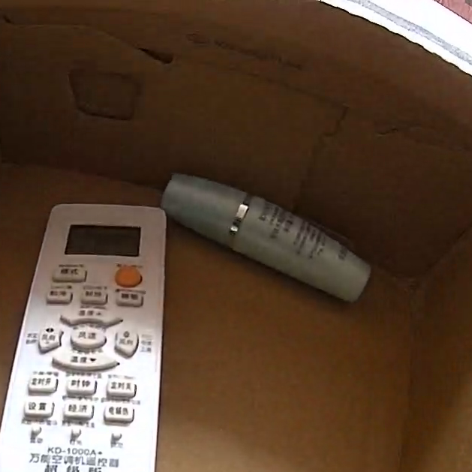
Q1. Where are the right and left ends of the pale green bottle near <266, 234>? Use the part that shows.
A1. <364, 289> and <163, 190>

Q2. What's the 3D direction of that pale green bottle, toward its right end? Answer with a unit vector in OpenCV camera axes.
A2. [0.91, 0.41, -0.09]

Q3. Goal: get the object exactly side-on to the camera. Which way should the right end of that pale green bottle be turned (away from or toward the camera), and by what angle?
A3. Turn it 2° away from the camera.

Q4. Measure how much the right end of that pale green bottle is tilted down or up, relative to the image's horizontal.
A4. 26° down.

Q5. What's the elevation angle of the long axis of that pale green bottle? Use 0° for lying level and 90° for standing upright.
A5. 0°.

